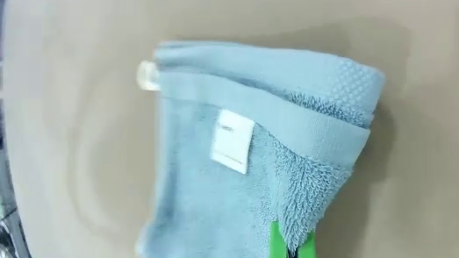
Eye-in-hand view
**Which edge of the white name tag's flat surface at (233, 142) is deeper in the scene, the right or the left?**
left

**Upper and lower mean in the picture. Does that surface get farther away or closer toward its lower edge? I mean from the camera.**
farther away

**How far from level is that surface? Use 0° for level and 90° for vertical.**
10°

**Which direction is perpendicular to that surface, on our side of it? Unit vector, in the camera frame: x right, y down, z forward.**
x=-0.69, y=0.17, z=-0.70

